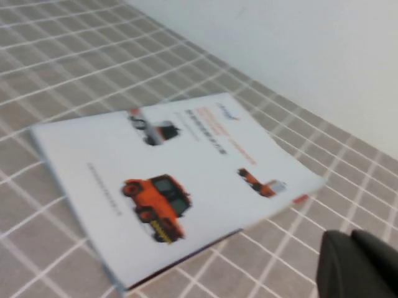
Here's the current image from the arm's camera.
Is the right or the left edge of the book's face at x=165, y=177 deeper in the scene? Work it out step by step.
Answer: Normal (right, down, forward): [0.31, -0.72, -0.62]
Result: the right edge
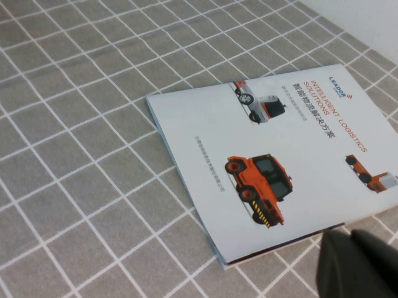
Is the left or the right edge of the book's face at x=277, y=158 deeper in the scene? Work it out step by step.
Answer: Normal (right, down, forward): [0.20, -0.60, -0.77]
Result: the right edge
